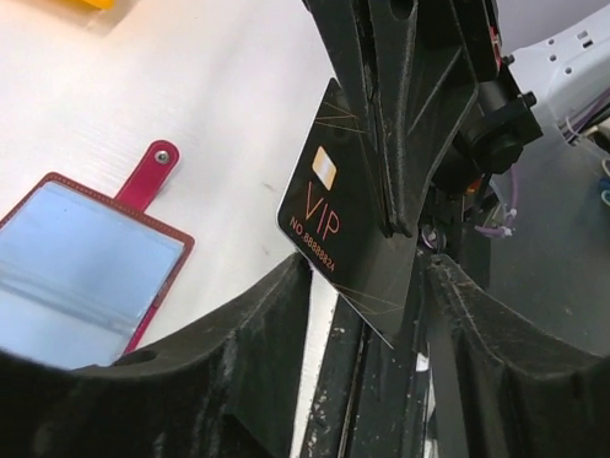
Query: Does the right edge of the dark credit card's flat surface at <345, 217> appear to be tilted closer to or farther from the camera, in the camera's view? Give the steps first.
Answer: Normal (right, down, forward): x=0.82, y=-0.05, z=-0.57
Result: Farther.
